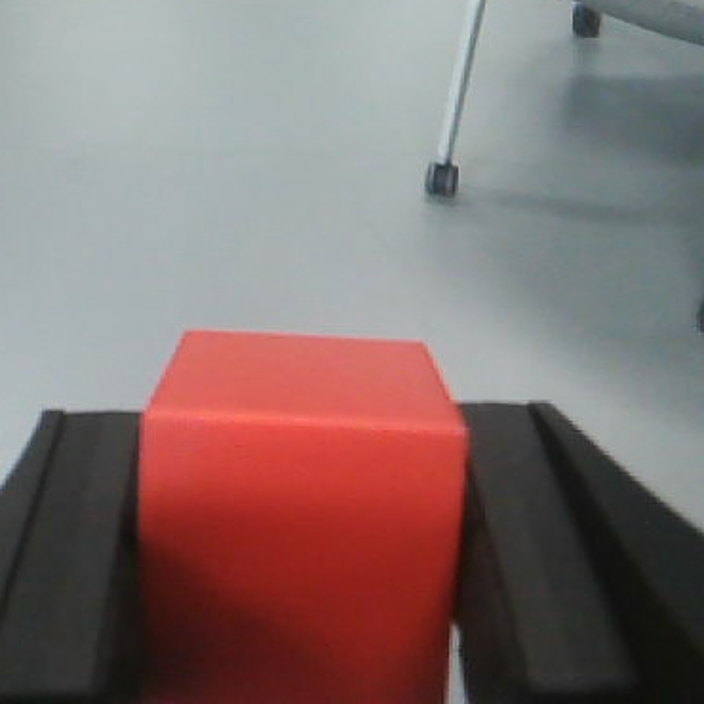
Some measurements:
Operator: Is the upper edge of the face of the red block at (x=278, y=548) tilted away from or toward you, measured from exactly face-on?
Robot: Toward.
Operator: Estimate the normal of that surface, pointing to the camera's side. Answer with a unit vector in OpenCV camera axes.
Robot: x=0.11, y=0.40, z=-0.91
